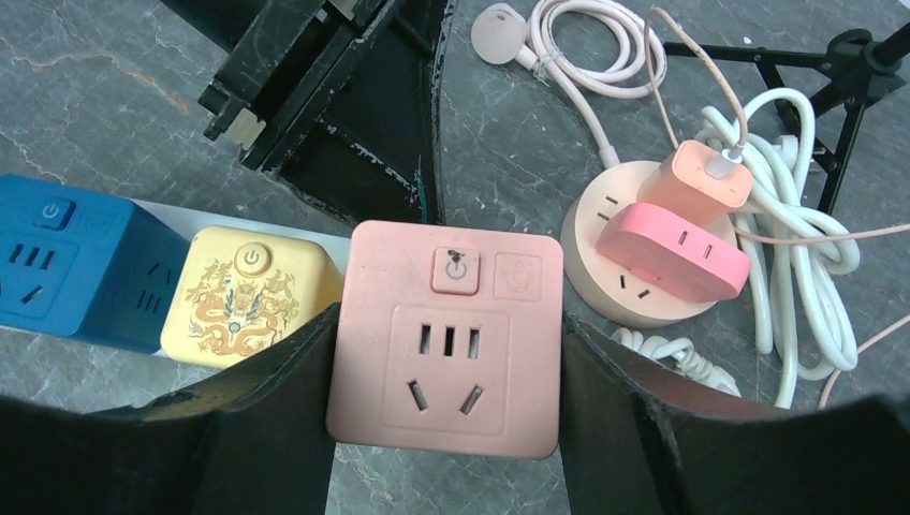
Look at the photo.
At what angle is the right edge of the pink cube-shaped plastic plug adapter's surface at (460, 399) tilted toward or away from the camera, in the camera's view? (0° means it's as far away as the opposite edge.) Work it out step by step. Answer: Normal (right, down, forward): x=0.02, y=-0.21, z=-0.98
Result: 2 degrees away
